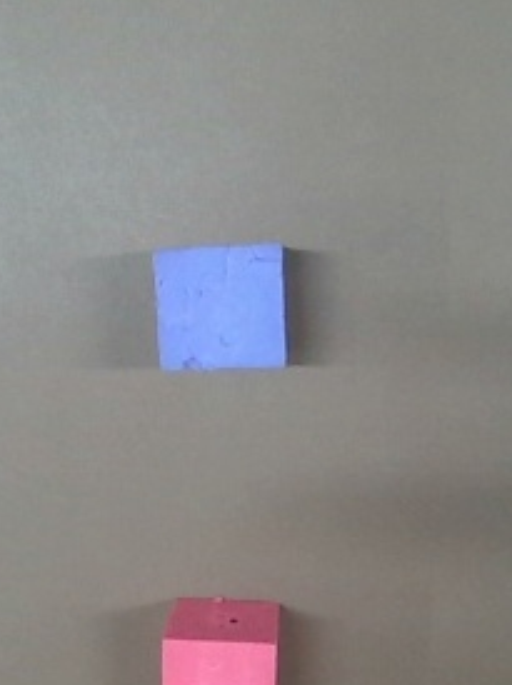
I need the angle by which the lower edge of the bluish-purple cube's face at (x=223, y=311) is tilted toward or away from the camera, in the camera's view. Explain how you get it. Normal (right, down, forward): x=-0.04, y=0.11, z=-0.99
Result: 5 degrees away.
